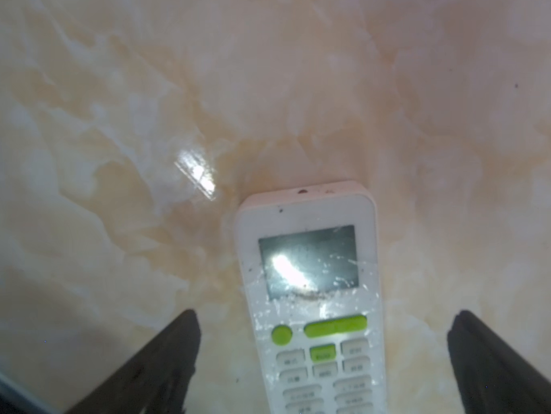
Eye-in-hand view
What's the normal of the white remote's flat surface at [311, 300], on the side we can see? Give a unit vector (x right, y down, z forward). x=-0.07, y=0.38, z=-0.92
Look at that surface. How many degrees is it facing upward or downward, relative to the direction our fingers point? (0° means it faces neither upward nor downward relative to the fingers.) up by 11 deg
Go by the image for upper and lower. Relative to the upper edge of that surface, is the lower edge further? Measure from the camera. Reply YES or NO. YES
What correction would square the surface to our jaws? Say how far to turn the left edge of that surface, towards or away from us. turn it away from us by 5 deg
